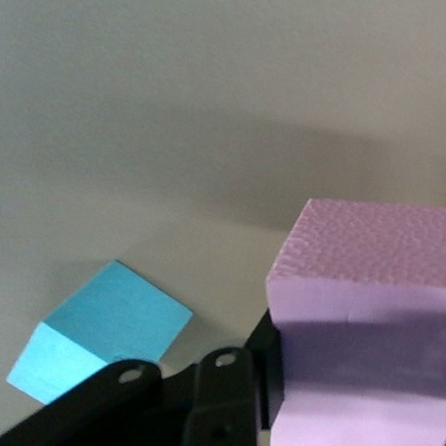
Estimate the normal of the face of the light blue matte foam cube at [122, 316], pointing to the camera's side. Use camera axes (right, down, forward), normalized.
[0.42, -0.62, -0.66]

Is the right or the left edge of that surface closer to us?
Left

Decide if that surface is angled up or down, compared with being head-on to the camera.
Up

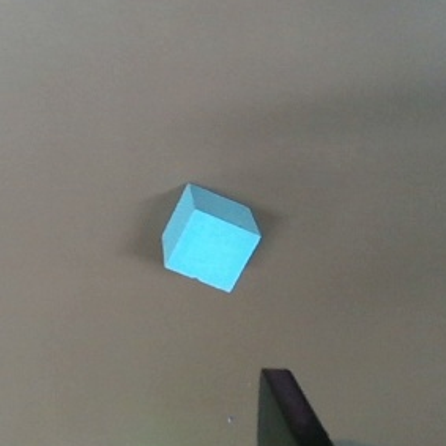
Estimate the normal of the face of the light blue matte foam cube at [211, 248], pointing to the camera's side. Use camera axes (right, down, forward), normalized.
[0.15, 0.40, -0.90]

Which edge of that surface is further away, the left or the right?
Right

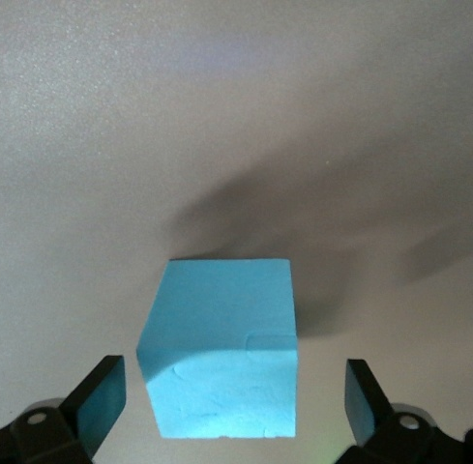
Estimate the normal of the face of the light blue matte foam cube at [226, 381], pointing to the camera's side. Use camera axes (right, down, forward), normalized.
[-0.06, 0.50, -0.86]

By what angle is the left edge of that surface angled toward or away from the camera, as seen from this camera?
Away by 6°

